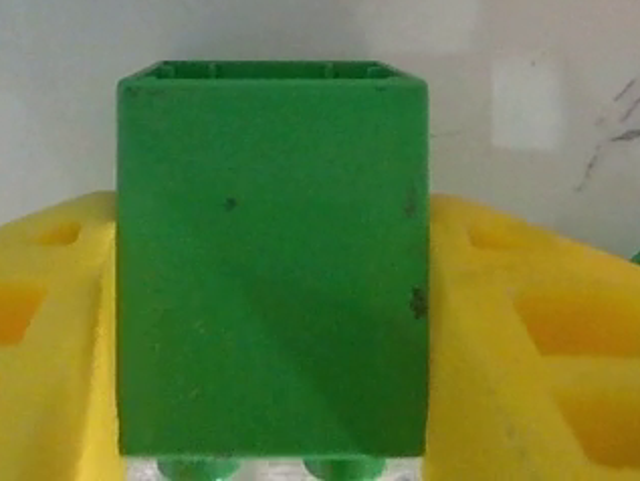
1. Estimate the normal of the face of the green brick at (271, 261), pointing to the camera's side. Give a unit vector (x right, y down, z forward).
(0.07, 0.22, -0.97)
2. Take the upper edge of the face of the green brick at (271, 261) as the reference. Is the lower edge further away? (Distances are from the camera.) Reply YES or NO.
YES
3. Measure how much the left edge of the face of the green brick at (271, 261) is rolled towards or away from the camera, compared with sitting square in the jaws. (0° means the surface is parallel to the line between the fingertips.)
towards the camera by 1°
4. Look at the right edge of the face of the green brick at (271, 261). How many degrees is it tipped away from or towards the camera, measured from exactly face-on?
away from the camera by 1°
